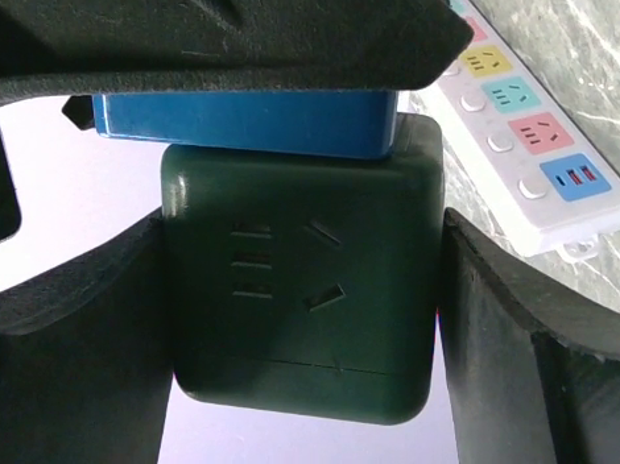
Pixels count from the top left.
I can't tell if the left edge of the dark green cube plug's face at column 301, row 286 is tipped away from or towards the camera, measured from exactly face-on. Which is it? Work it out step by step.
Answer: Normal (right, down, forward): x=-0.16, y=0.36, z=-0.92
Result: Away from the camera
